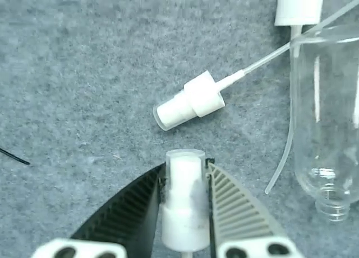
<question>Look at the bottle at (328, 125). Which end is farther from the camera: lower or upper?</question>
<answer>lower</answer>
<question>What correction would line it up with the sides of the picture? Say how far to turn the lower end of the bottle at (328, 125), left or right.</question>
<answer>0°</answer>
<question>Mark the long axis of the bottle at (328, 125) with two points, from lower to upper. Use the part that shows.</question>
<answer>(328, 220) and (327, 28)</answer>
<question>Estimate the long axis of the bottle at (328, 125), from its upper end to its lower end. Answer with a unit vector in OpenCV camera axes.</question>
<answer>x=0.16, y=0.96, z=0.24</answer>
